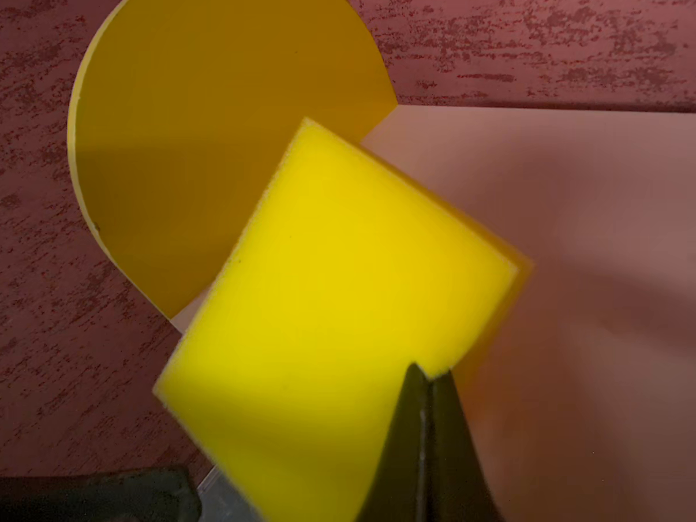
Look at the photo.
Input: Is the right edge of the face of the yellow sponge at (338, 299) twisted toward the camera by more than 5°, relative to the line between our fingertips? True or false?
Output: true
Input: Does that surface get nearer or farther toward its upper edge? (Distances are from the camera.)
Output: nearer
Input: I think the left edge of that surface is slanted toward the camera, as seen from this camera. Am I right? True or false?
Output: false
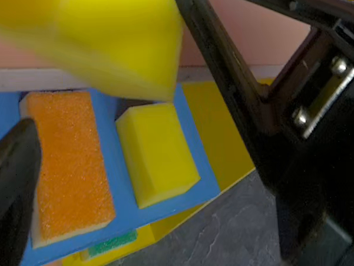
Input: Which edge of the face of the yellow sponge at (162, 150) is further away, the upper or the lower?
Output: the upper edge
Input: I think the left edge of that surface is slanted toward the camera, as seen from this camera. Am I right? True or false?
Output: true
